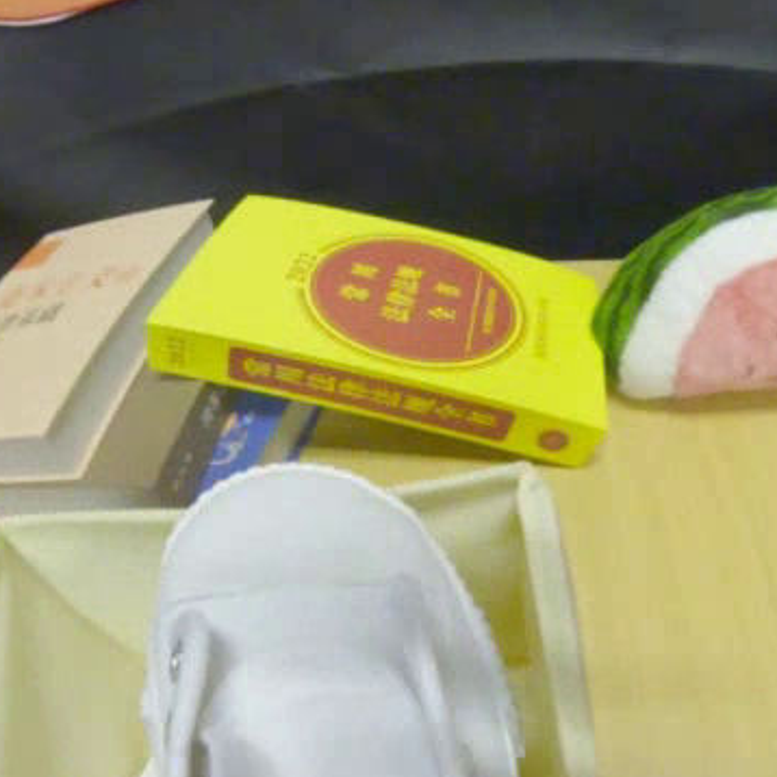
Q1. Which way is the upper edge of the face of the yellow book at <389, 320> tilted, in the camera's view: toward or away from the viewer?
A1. away

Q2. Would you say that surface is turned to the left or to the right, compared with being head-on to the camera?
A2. right

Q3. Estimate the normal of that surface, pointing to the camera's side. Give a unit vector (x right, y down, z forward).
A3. (0.21, -0.69, -0.69)

